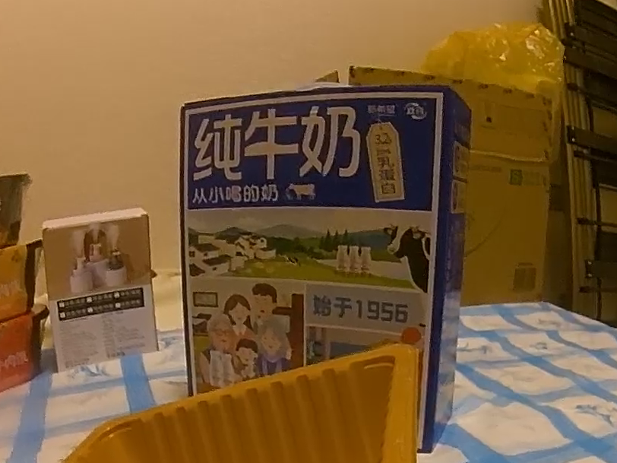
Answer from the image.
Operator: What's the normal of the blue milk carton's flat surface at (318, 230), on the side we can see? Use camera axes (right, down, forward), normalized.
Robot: (-0.41, 0.05, -0.91)
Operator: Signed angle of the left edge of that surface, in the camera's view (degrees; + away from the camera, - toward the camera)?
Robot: 23
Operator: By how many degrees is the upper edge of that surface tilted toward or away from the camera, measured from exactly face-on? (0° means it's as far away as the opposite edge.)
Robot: 3 deg toward the camera
